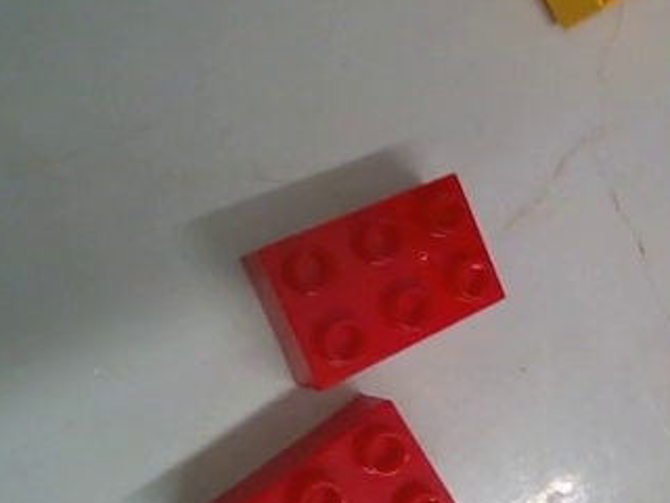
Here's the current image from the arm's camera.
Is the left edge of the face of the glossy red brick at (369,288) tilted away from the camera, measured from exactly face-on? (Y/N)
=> N
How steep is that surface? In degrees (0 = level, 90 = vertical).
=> 3°
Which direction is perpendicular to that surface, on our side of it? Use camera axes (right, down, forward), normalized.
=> (0.25, -0.12, -0.96)
